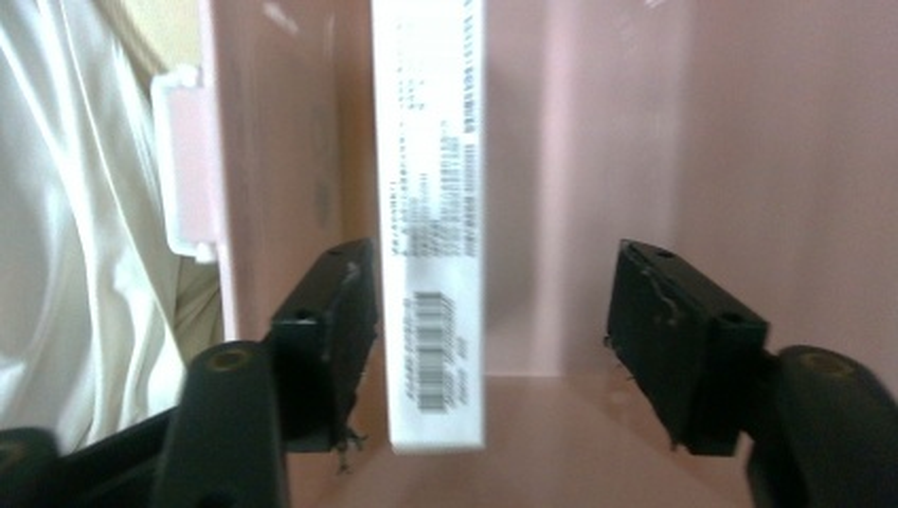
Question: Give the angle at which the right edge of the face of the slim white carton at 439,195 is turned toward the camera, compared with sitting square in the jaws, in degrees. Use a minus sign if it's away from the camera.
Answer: 3

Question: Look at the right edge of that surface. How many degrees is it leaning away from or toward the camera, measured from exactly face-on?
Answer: 3 degrees toward the camera

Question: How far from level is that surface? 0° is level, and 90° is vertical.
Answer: 2 degrees

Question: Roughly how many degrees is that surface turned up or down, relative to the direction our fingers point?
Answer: 5 degrees up

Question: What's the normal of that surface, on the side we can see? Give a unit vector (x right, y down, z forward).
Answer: [-0.04, 0.22, -0.97]

